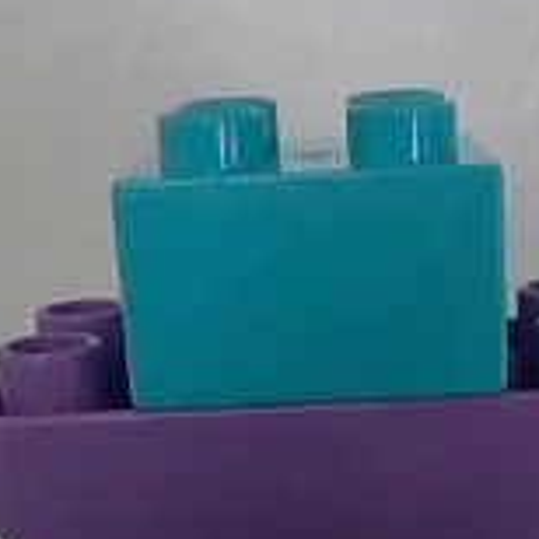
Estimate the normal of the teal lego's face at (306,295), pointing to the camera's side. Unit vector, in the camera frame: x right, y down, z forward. [-0.06, 0.13, -0.99]
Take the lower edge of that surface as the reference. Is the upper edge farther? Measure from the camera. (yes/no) no
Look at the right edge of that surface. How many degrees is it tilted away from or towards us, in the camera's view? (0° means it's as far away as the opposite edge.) 2° towards
